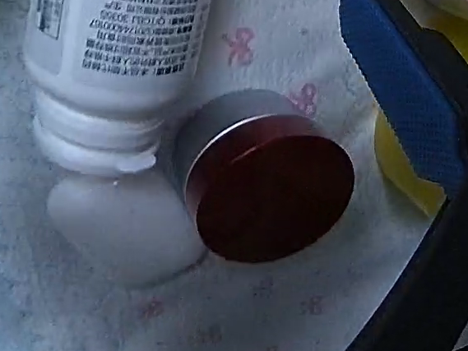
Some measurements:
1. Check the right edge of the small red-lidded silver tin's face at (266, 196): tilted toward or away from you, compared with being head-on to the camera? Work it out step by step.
Normal (right, down, forward): x=0.27, y=0.51, z=-0.82
Result: Away
